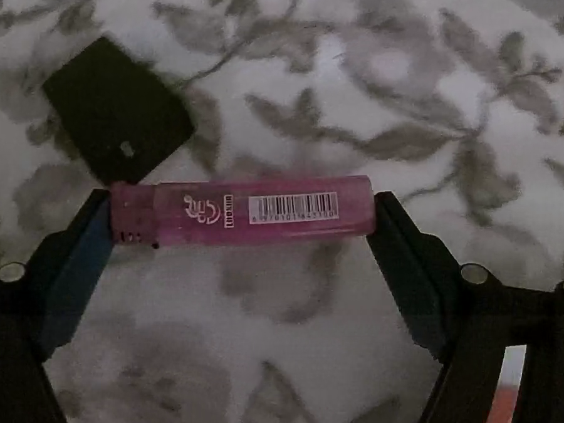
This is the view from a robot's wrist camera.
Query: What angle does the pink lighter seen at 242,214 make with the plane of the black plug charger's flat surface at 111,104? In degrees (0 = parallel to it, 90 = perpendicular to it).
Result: 10 deg
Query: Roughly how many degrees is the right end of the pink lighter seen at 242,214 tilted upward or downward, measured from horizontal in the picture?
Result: 3 deg up
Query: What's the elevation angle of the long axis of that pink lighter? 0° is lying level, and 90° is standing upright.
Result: 5 deg
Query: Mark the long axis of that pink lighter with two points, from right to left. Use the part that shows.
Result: 374,203 and 109,215
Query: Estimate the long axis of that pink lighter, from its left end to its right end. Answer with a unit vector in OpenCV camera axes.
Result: x=0.99, y=-0.06, z=0.15
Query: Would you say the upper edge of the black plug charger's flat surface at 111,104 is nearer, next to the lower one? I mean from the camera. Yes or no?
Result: no
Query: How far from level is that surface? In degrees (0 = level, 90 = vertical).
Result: 4 deg
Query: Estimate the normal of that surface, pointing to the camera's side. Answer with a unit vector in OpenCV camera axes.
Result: x=-0.04, y=-0.26, z=-0.96
